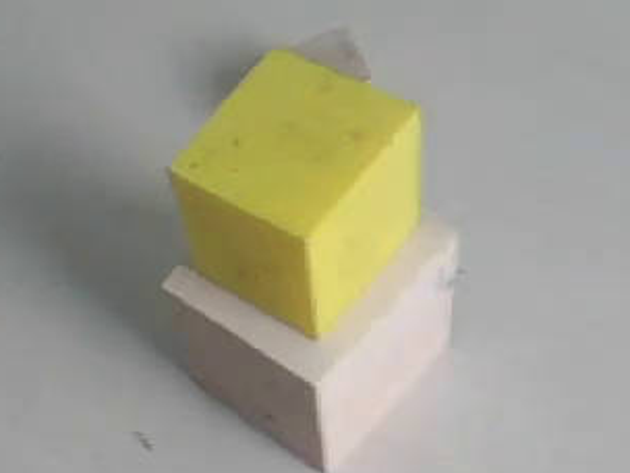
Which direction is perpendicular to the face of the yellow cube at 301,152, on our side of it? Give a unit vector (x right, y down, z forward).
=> x=-0.10, y=-0.59, z=-0.80
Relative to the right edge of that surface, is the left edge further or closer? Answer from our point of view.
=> Further
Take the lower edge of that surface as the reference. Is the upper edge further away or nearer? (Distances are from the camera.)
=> Further away
